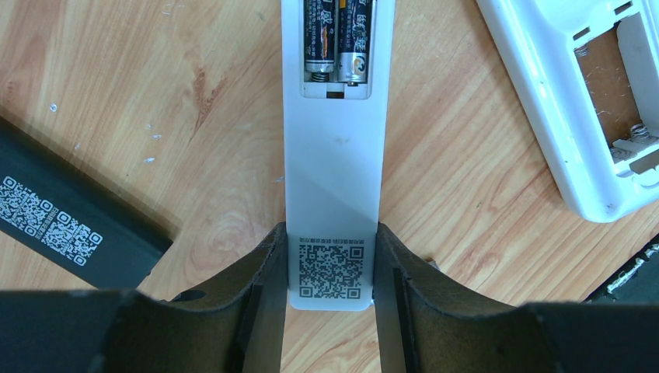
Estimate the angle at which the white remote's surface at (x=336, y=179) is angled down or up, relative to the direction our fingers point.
Up by 31 deg
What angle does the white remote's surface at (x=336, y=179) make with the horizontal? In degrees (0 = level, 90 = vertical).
1 deg
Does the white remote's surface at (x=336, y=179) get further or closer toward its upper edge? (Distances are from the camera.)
Closer
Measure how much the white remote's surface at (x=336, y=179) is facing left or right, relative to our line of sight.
Left by 1 deg
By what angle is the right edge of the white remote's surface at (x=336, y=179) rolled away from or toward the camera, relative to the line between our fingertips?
Toward the camera by 1 deg
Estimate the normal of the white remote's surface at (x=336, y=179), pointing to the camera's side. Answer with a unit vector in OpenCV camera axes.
x=-0.03, y=0.33, z=-0.94
